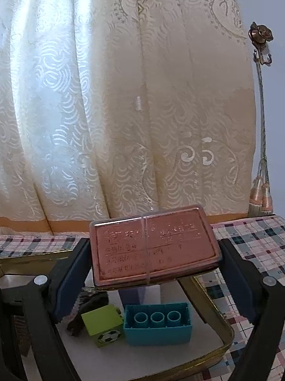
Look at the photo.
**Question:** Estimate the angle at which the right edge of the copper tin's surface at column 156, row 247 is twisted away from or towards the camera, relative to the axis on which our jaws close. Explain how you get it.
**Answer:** Normal (right, down, forward): x=-0.06, y=-0.65, z=-0.76
Line between the fingertips: x=1.00, y=0.00, z=-0.06
Result: 1 deg towards the camera

